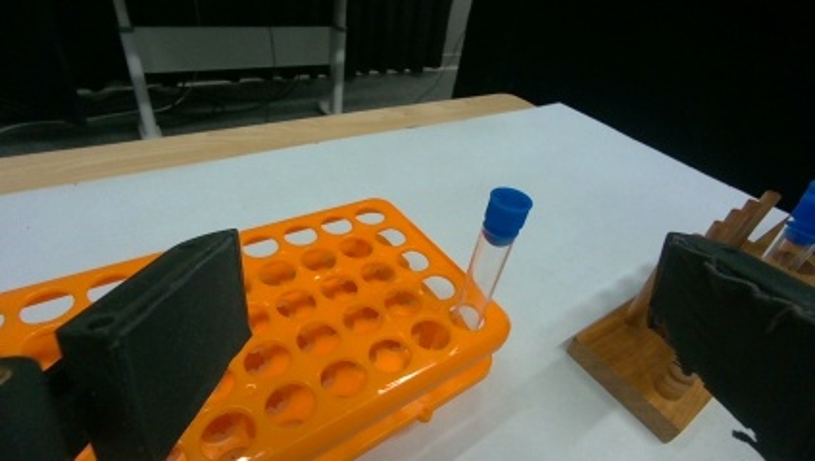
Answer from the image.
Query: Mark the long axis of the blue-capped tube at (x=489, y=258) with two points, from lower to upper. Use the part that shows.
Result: (x=465, y=326) and (x=514, y=189)
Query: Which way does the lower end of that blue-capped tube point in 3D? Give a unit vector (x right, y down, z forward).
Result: (-0.14, 0.77, 0.62)
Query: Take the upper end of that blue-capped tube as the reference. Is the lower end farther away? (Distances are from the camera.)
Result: yes
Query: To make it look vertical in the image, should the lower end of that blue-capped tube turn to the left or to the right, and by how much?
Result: turn it to the right by 20°
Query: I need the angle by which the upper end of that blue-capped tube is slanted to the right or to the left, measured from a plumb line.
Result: 0°
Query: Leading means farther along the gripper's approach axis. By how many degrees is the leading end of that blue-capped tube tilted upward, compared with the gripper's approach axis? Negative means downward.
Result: -69
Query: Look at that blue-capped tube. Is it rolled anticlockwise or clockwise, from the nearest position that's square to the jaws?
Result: clockwise
